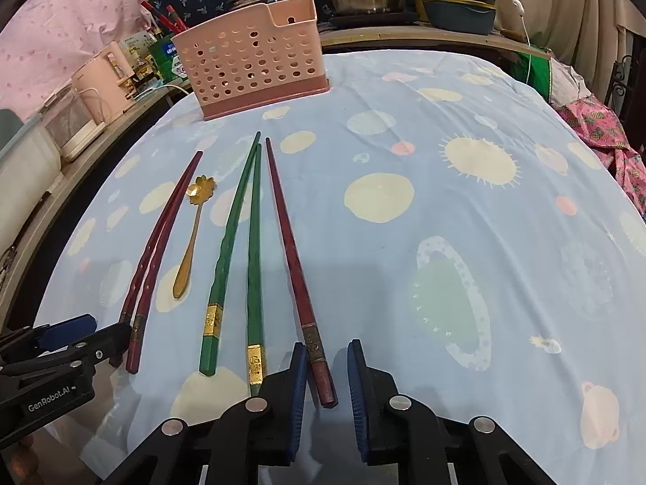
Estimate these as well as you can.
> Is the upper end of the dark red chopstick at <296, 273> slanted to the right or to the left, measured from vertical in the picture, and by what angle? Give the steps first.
Ends: upper <267, 137>; lower <330, 408>
Result: left by 13 degrees
